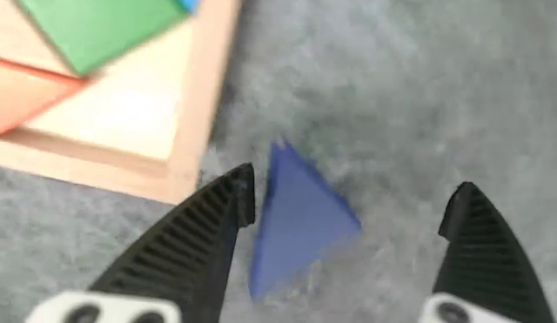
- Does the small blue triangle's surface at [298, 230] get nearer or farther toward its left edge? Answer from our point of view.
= nearer
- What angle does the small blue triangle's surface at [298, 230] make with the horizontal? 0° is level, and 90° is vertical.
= 2°
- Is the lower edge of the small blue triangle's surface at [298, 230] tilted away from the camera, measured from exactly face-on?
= yes
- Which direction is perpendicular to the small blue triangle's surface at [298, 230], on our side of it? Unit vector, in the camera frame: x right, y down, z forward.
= (0.08, 0.53, -0.84)
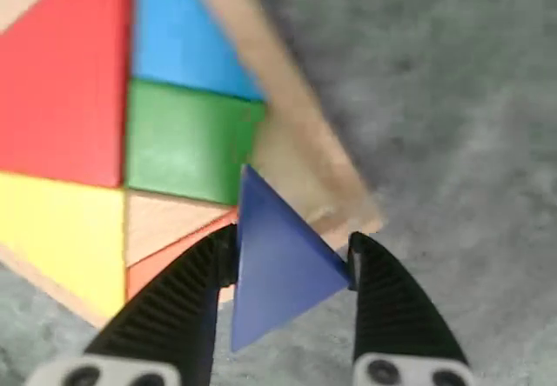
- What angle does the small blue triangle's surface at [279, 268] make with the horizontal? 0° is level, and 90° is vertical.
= 12°
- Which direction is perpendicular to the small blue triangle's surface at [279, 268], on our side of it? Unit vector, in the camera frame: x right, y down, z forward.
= (-0.08, 0.43, -0.90)
